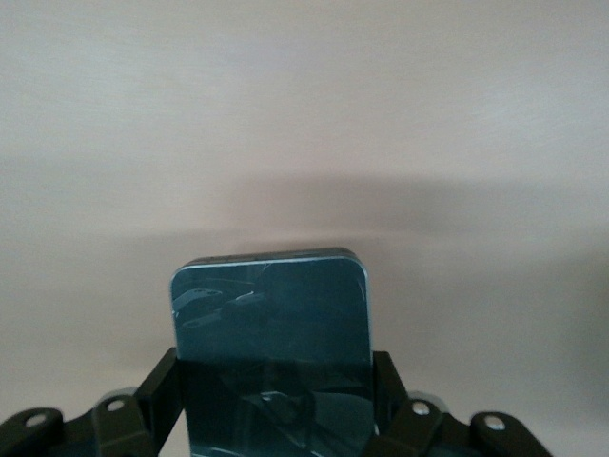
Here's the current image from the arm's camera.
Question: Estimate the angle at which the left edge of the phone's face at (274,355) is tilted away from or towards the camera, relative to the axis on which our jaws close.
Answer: 3° away from the camera

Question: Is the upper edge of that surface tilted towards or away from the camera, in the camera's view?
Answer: Towards the camera

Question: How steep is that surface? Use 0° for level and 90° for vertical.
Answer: 9°

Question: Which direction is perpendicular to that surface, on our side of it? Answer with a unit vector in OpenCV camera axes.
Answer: [-0.05, 0.09, -0.99]

